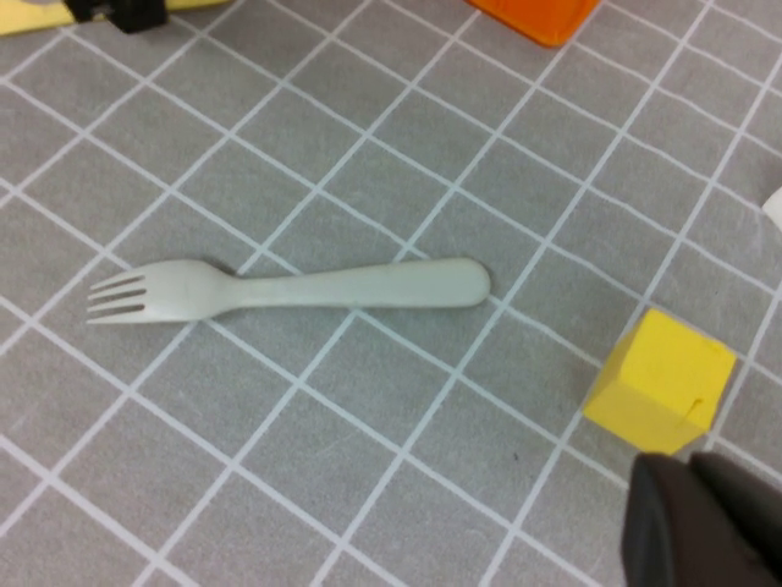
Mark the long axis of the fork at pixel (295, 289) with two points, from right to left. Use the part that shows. (489, 283) and (86, 296)
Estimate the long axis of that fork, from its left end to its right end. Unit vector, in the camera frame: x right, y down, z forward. [0.98, -0.03, 0.21]
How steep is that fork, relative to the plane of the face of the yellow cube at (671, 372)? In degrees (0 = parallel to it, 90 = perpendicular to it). 2 deg.
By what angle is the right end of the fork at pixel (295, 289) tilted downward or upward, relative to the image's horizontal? Up by 2 deg.
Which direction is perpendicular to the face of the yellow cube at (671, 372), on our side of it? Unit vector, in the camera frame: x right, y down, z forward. [0.14, -0.46, -0.88]
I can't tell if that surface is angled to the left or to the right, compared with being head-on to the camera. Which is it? Right.
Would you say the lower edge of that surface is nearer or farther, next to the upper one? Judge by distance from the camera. Nearer.
